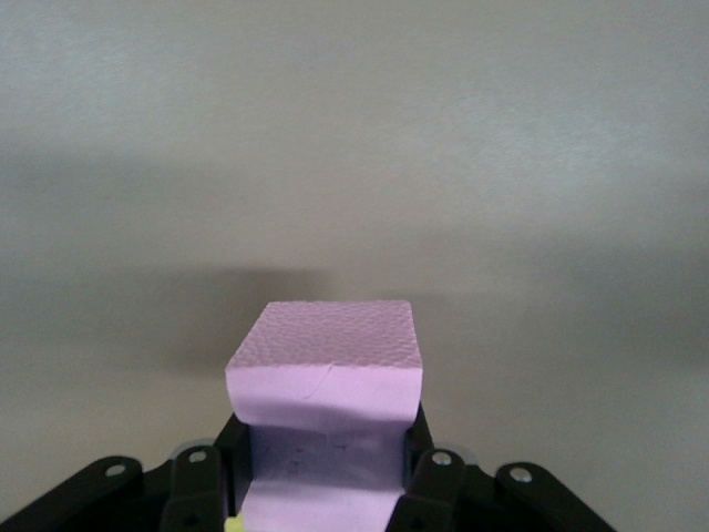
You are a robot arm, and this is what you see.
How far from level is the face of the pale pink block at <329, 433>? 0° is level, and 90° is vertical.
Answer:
7°.
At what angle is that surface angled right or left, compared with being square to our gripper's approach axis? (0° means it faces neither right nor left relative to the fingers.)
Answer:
Left by 3°.
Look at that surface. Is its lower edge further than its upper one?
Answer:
Yes.
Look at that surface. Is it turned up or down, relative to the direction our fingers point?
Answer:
Down.
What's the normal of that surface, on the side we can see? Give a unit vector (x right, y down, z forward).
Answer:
[-0.05, 0.24, -0.97]
